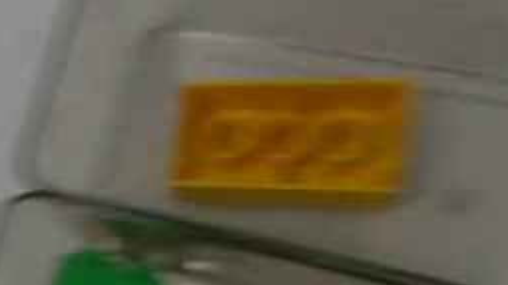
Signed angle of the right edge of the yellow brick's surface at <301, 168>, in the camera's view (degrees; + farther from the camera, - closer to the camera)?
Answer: -2
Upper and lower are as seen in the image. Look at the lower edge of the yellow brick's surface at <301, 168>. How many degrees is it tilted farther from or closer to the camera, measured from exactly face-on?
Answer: 4° closer
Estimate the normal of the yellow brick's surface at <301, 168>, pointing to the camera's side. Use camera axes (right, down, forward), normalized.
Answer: [-0.08, -0.09, -0.99]
